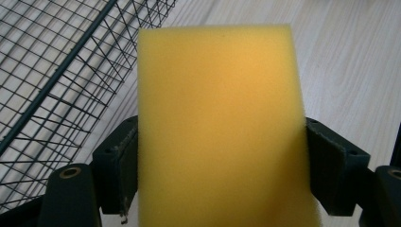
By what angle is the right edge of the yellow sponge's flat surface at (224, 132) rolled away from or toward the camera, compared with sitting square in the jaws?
2 degrees away
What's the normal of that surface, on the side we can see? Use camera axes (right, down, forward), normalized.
(0.04, -0.13, -0.99)
